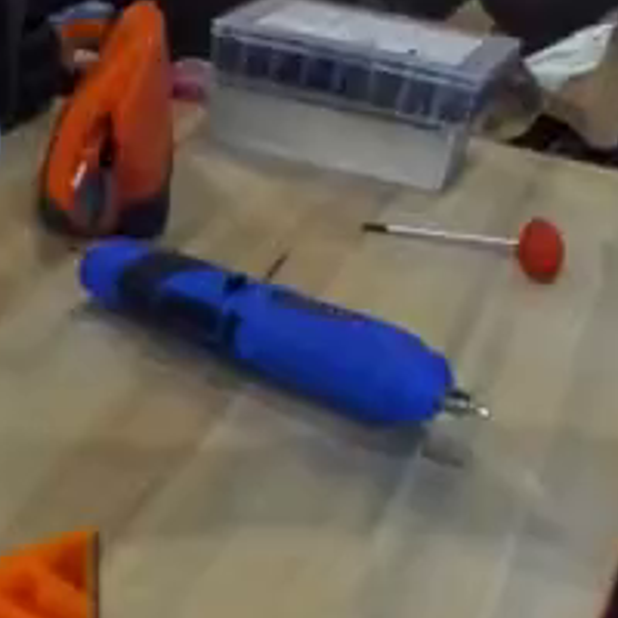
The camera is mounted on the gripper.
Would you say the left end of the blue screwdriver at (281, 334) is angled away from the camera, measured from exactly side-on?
yes
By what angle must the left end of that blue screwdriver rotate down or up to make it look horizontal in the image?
turn it down by 22°
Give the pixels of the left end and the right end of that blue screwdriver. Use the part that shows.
(84, 255) and (486, 416)
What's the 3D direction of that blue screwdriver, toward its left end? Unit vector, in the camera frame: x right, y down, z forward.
[-0.86, -0.34, 0.38]
